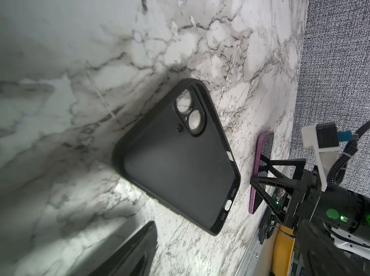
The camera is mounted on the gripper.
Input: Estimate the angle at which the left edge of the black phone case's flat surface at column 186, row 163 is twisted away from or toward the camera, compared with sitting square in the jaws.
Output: Toward by 57°.
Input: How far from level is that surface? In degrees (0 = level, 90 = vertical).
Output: 1°.
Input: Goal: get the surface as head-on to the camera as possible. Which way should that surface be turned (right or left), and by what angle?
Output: Turn it left by 46°.
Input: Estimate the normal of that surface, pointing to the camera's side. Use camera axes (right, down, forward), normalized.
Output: (0.68, 0.17, -0.71)
